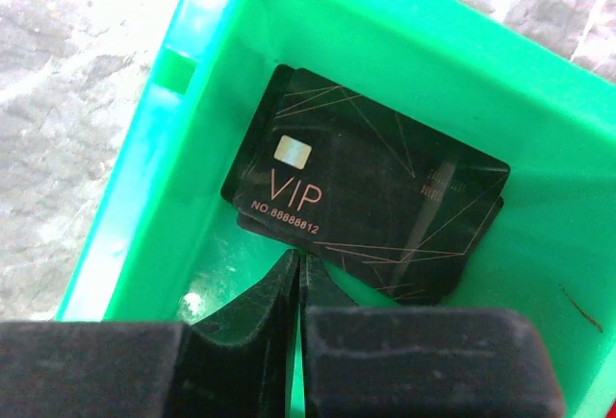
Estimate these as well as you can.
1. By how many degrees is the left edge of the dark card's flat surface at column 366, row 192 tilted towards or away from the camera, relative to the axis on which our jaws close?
towards the camera by 2°
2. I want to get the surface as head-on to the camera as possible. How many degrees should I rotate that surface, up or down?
turn it up by 7°
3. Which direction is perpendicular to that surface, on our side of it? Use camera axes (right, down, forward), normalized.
[0.01, 0.16, -0.99]
